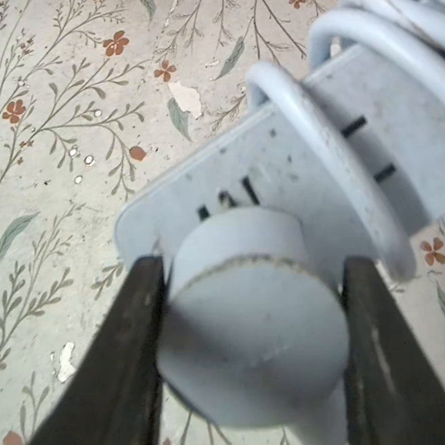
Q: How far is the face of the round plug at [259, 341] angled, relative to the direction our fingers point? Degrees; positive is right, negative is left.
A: 1
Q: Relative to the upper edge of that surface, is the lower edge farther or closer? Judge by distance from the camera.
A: Farther.
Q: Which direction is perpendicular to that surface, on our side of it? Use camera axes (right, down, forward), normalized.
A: (-0.06, 0.50, -0.86)
